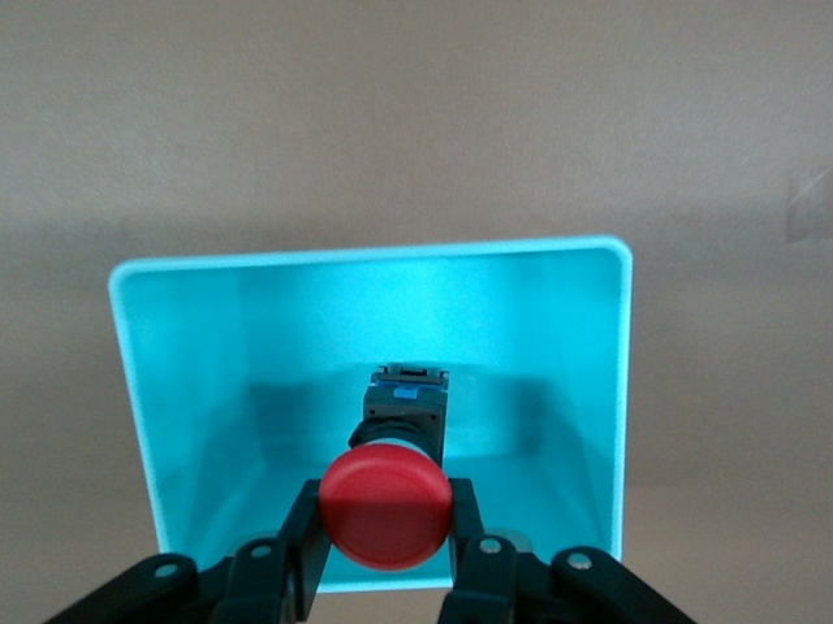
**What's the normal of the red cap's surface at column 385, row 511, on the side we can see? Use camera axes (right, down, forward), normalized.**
x=-0.02, y=0.10, z=-0.99

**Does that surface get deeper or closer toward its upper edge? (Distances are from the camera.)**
Closer

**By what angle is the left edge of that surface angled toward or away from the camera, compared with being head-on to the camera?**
Away from the camera by 5 degrees

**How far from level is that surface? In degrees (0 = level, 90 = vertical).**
6 degrees

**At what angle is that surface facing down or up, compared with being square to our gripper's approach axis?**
Down by 2 degrees

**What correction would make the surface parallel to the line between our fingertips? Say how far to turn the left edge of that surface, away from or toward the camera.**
0 degrees

